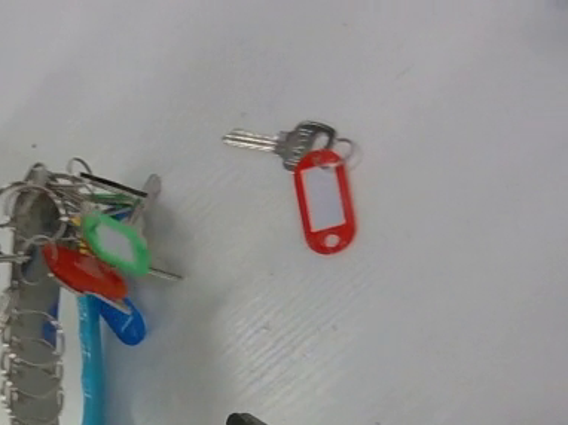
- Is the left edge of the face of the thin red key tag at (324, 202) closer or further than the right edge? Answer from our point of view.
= further
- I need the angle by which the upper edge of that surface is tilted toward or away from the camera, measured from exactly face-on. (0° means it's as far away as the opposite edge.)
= away by 18°
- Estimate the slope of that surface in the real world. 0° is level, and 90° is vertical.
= 2°
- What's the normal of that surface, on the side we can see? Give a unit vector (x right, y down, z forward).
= x=-0.21, y=-0.29, z=-0.93
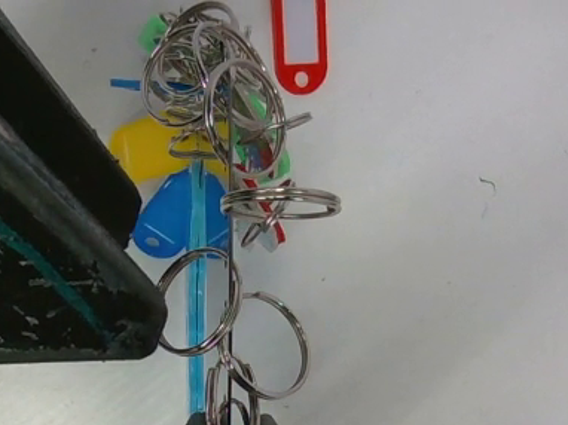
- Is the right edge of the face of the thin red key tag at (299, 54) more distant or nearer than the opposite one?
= more distant
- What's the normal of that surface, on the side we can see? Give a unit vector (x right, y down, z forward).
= x=0.27, y=-0.02, z=-0.96
